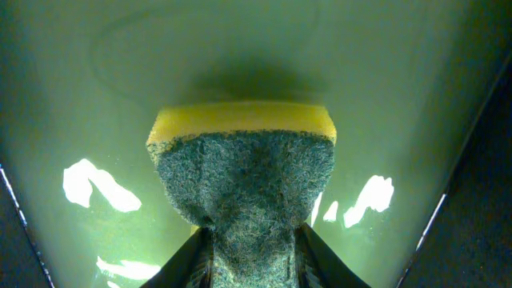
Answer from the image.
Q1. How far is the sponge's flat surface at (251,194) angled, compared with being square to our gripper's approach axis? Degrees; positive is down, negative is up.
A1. -2

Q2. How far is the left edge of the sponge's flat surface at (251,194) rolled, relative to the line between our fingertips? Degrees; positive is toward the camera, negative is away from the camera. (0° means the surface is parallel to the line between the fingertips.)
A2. 1

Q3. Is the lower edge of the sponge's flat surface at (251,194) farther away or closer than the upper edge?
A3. farther away

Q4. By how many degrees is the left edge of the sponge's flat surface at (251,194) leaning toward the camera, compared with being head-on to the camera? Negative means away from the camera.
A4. 0

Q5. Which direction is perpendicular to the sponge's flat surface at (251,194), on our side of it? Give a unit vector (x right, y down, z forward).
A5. [0.02, 0.41, -0.91]

